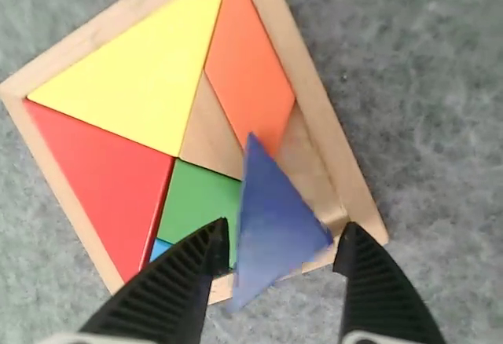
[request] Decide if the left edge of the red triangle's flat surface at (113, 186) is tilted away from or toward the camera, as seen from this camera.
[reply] away
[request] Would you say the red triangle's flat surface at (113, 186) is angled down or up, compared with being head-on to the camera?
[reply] down
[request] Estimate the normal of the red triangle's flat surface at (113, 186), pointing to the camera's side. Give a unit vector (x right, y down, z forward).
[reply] x=-0.24, y=0.22, z=-0.95
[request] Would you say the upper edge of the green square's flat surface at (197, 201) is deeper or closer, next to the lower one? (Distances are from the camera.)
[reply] closer
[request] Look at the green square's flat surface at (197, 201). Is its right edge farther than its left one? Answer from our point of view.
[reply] no
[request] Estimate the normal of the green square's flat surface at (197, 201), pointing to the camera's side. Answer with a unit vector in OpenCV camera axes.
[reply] x=-0.22, y=0.23, z=-0.95
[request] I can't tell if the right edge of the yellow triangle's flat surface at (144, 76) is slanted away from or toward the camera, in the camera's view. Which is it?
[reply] toward
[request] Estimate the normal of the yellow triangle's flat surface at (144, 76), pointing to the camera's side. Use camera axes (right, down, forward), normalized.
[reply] x=-0.25, y=0.20, z=-0.95
